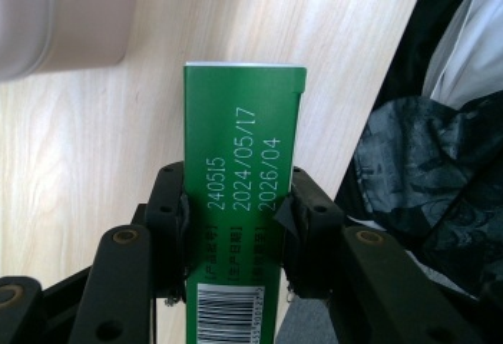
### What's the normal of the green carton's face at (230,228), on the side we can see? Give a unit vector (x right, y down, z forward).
(0.12, 0.26, -0.96)

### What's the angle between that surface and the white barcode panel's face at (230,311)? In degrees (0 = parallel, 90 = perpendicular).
1 degree

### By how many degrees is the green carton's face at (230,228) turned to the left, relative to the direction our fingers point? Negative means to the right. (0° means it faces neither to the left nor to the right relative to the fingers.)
2

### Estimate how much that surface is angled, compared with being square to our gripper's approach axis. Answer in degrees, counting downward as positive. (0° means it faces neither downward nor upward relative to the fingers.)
-4

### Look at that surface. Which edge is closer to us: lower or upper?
the upper edge

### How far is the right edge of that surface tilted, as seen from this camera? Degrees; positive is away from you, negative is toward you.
3

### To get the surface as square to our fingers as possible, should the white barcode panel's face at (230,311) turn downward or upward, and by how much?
turn it 4 degrees downward

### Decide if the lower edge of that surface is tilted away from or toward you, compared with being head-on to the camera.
away from me

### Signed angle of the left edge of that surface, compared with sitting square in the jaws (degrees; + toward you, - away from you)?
-2

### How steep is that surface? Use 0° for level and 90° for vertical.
5 degrees

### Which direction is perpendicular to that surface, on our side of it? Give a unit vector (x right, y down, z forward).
(0.11, 0.25, -0.96)

